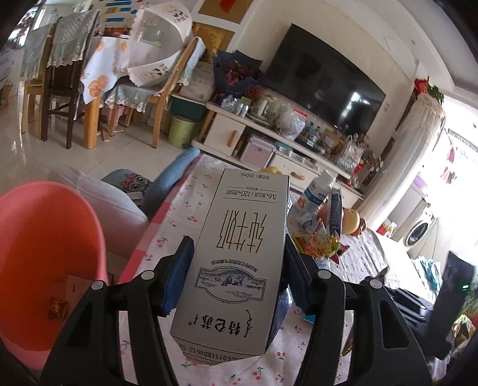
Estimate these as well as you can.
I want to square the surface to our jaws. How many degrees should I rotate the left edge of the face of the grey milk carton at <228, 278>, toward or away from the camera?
turn it 6 degrees toward the camera
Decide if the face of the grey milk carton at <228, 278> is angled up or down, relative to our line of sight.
up
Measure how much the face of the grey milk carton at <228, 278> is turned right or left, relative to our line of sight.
8 degrees left
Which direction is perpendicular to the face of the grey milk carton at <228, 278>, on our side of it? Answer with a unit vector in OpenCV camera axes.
x=-0.08, y=-0.61, z=-0.79
